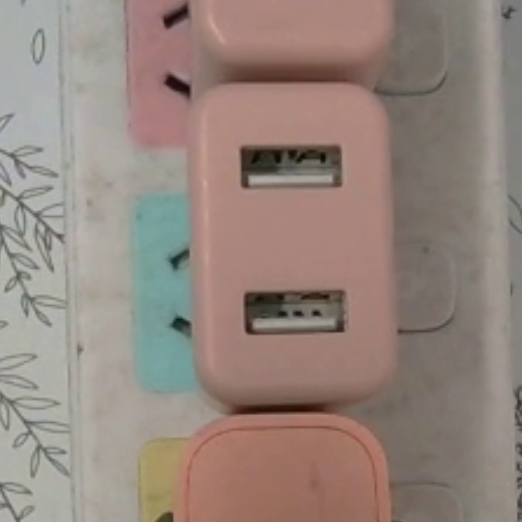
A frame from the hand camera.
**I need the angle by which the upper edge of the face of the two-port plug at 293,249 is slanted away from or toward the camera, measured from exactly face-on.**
11 degrees away.

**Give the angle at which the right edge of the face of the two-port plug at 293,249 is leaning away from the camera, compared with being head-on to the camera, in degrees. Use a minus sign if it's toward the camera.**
4

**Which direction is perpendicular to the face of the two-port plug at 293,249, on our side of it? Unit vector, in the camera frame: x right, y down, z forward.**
(0.03, -0.17, -0.98)

